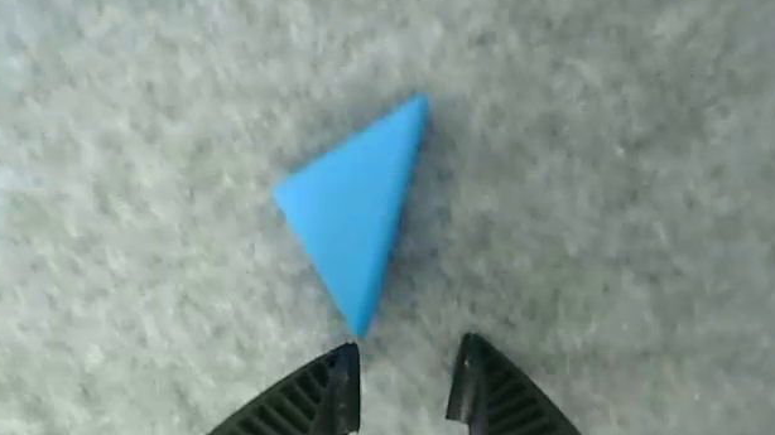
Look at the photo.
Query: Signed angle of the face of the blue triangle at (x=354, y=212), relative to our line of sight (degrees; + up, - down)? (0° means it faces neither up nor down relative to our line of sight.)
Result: -4
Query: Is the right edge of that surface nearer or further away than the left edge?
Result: nearer
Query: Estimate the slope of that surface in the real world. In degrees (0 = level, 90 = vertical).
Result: 5°
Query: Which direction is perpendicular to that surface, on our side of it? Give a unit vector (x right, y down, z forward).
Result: (-0.20, 0.08, -0.98)
